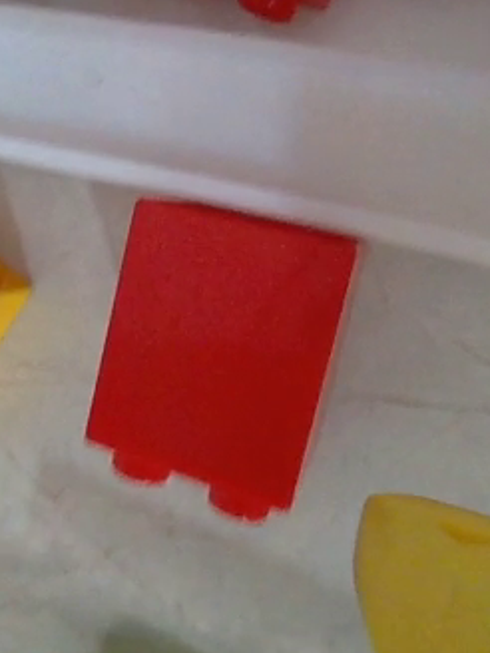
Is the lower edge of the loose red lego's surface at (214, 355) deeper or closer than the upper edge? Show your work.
Normal (right, down, forward): (-0.20, 0.14, -0.97)
Result: deeper

